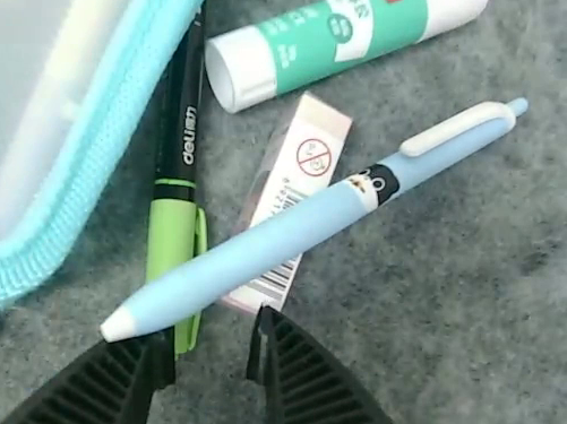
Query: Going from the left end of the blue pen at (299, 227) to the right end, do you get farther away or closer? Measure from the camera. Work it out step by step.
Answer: Ends: right (525, 98); left (104, 338)
Axis, left to right (right, down, forward): [0.78, -0.43, 0.44]
Result: farther away
